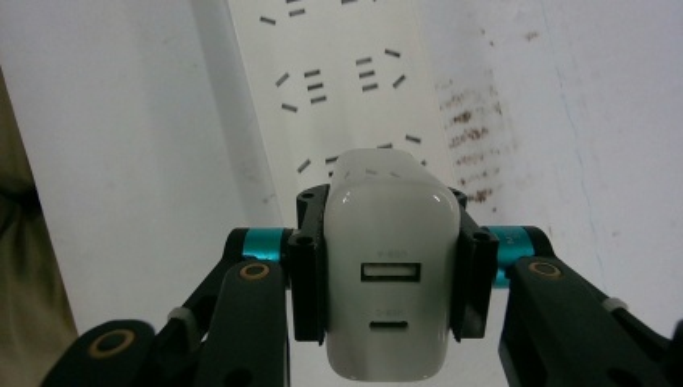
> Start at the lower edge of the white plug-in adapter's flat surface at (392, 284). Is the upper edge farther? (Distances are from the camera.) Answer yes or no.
No
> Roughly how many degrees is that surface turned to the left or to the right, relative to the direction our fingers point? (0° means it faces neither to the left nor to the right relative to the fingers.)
0°
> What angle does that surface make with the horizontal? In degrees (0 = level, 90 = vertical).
12°
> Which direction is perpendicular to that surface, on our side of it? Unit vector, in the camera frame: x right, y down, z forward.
x=0.00, y=0.25, z=-0.97
